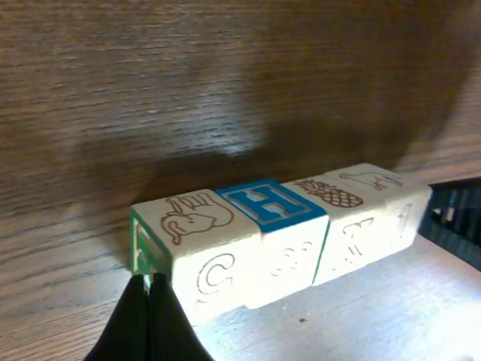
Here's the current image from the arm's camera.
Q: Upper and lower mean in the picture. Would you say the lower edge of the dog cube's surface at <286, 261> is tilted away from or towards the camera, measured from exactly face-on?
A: away from the camera
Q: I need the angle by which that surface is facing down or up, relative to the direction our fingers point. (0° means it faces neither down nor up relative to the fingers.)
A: up by 3 degrees
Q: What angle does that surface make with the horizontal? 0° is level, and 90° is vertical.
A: 0 degrees
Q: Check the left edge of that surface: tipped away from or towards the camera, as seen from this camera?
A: towards the camera
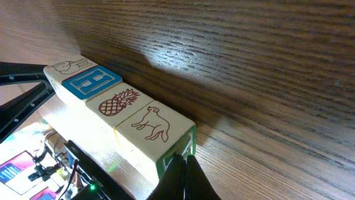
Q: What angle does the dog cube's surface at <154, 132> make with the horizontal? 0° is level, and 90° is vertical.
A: 89 degrees
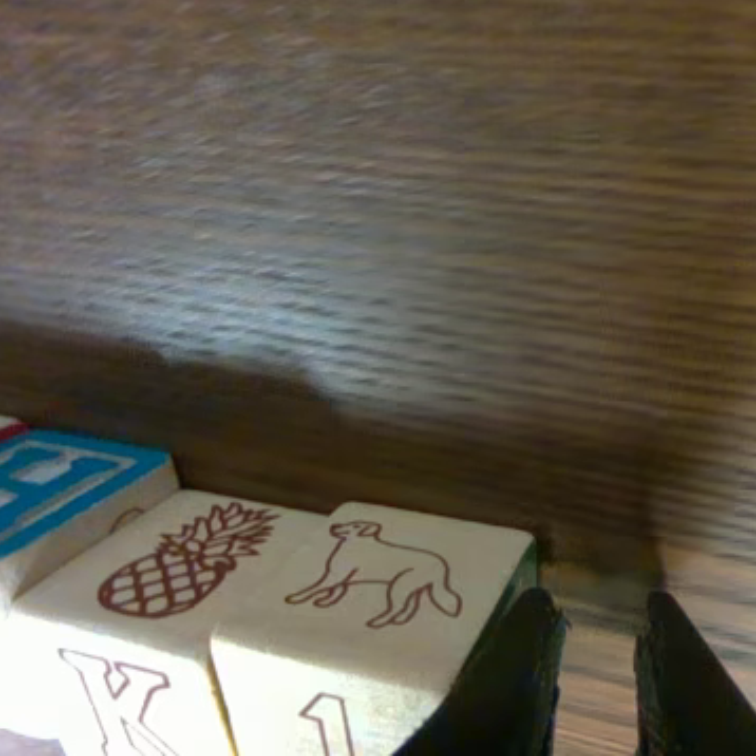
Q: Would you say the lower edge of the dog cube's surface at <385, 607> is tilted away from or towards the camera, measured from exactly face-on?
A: towards the camera
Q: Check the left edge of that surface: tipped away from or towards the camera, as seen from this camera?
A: away from the camera
